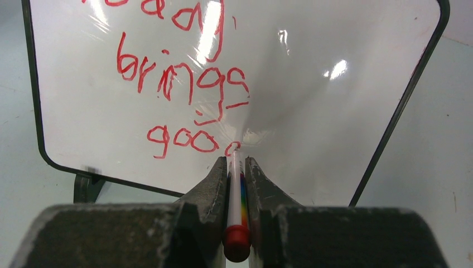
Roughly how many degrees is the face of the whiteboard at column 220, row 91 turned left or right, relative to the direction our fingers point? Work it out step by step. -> Normal (right, down, forward): (-0.08, 0.35, -0.93)
Fingers: (0.01, -0.77, 0.64)
Result: 5° left
